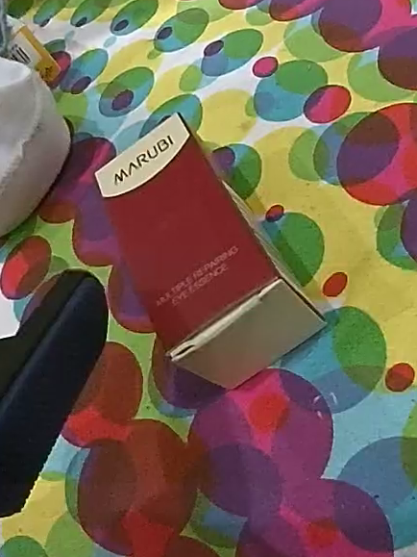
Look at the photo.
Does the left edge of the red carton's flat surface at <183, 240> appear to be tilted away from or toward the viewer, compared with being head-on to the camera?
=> away from the viewer
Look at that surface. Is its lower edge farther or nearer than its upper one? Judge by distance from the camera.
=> nearer
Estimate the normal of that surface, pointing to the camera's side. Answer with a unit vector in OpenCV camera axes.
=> [-0.45, -0.41, -0.79]
